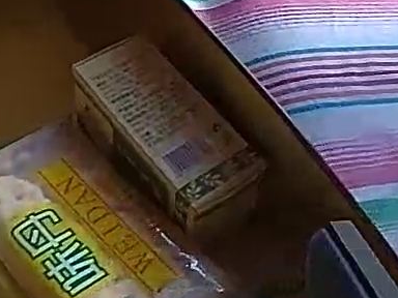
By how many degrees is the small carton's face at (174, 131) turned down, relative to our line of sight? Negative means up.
-36
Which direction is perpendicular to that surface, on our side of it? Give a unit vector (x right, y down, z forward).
(0.06, -0.56, -0.82)
